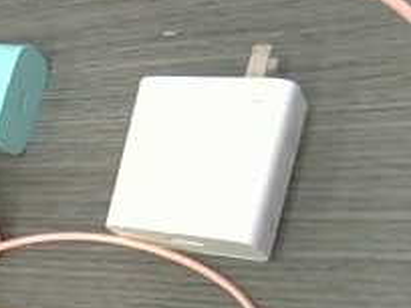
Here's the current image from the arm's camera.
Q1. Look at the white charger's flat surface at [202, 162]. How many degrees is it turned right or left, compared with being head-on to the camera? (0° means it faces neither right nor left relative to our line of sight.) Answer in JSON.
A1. {"direction": "left", "degrees": 14}

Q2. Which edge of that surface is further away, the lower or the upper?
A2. Upper

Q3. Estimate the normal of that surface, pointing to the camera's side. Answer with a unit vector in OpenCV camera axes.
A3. [-0.23, -0.31, -0.92]

